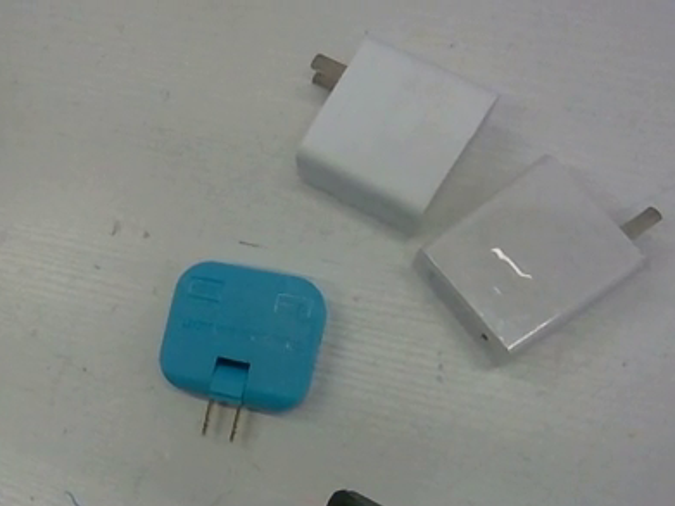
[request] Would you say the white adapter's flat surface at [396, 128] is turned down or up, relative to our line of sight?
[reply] up
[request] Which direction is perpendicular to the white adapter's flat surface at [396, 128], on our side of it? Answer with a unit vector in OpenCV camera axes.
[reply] x=-0.02, y=-0.25, z=-0.97
